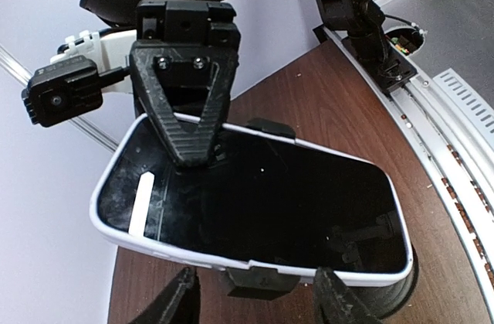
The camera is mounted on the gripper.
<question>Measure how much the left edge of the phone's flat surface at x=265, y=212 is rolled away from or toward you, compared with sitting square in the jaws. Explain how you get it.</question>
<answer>Normal (right, down, forward): (0.20, -0.61, -0.77)
Line between the fingertips: (1.00, 0.01, -0.03)
Result: toward by 13 deg</answer>
